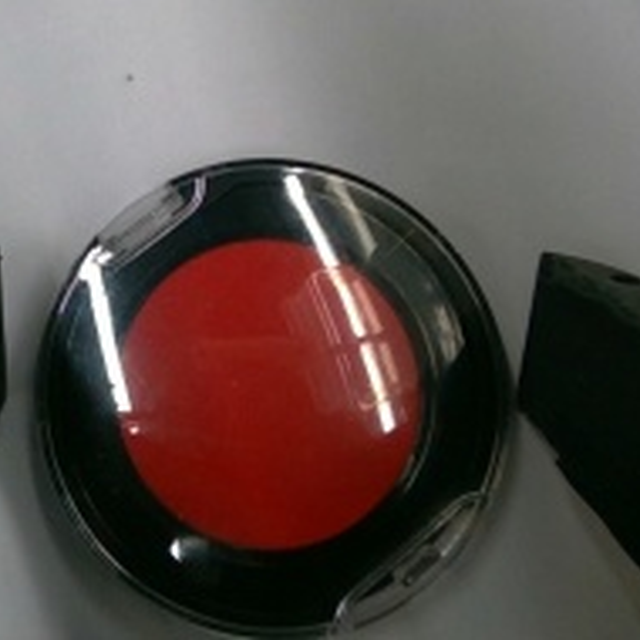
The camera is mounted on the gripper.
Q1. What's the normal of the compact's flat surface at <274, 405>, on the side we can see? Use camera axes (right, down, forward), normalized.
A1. (0.18, -0.09, -0.98)

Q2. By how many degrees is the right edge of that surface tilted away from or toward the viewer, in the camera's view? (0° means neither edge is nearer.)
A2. 7° away from the viewer

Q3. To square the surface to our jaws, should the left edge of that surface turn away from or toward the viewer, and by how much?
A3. 0°

